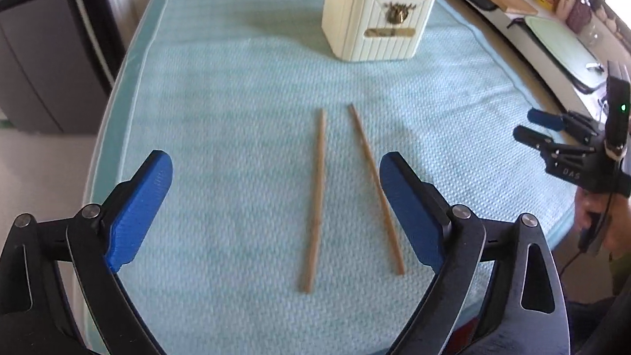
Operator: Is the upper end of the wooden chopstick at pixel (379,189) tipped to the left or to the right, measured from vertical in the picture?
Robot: left
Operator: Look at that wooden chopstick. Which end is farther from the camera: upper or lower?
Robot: the upper end
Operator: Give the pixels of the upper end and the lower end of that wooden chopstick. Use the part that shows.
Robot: (351,104) and (401,275)
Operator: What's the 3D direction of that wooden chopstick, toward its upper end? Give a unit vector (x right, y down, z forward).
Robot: x=-0.17, y=-0.89, z=0.42
